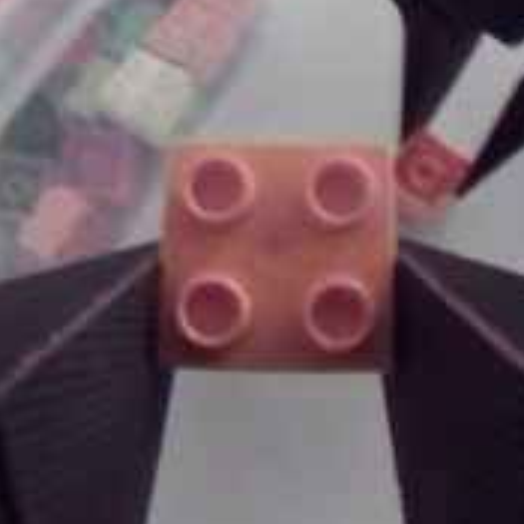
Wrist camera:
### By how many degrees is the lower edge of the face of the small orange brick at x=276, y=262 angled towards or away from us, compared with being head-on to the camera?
0 deg

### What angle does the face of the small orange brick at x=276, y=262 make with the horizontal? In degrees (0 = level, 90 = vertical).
19 deg

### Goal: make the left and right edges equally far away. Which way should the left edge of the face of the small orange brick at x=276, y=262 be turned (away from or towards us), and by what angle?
0 deg

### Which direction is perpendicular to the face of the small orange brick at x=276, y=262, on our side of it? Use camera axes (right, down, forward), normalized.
(-0.03, 0.00, -1.00)

